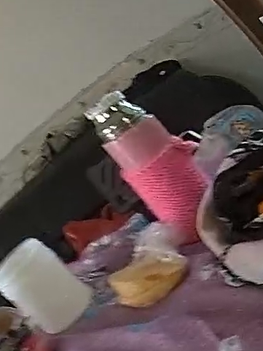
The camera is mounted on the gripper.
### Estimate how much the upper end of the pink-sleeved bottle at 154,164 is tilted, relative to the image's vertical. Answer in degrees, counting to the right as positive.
-34

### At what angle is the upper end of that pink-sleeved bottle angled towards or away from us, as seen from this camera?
away by 2°

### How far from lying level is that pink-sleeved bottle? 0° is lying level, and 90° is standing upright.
75°

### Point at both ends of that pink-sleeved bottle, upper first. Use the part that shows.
103,96 and 199,237

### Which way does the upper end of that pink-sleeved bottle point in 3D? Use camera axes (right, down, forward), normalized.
x=-0.52, y=-0.85, z=0.04

